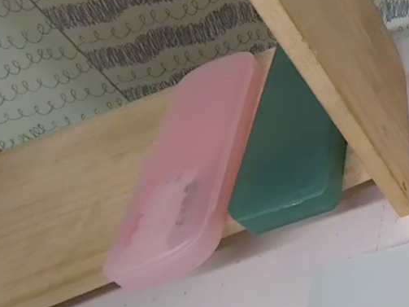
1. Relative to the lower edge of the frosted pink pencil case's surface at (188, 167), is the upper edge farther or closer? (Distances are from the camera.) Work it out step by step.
Normal (right, down, forward): x=-0.55, y=-0.65, z=-0.52
Result: Farther
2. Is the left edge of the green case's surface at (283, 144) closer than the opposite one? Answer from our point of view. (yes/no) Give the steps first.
Normal (right, down, forward): x=-0.60, y=-0.62, z=-0.50
Result: No
